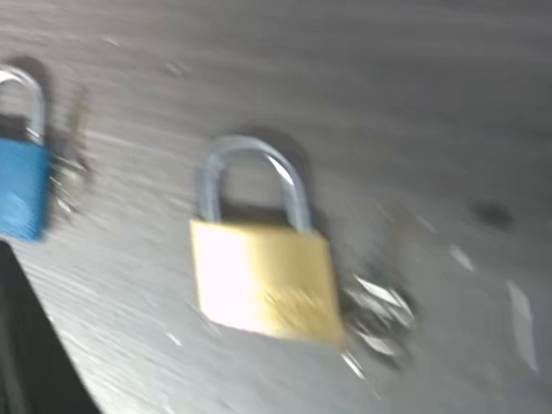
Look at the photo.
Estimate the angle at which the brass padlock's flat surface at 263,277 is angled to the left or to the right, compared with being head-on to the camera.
2 degrees to the left
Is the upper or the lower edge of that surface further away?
the lower edge
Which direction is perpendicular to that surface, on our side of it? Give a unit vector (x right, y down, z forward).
(0.00, 0.11, -0.99)
